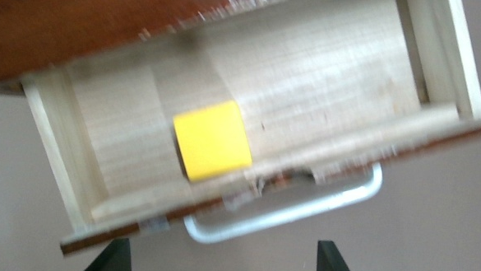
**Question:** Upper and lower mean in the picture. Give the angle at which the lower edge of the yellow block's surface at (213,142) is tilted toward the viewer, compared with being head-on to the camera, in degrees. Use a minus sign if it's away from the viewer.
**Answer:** 0

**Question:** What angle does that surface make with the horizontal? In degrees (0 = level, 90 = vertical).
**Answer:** 4 degrees

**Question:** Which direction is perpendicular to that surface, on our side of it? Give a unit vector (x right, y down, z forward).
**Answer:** (-0.01, -0.02, -1.00)

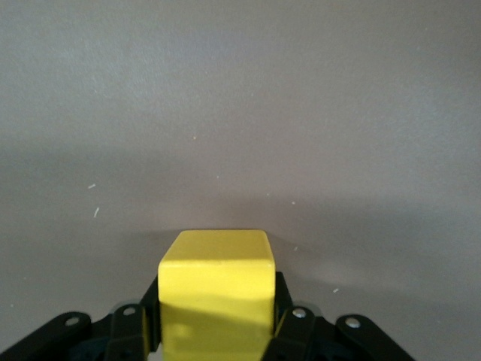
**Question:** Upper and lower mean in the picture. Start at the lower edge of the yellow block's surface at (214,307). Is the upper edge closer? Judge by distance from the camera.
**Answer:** yes

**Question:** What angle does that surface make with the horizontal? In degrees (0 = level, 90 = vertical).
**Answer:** 2 degrees

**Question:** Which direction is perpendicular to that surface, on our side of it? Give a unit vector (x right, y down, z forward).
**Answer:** (0.00, 0.09, -1.00)

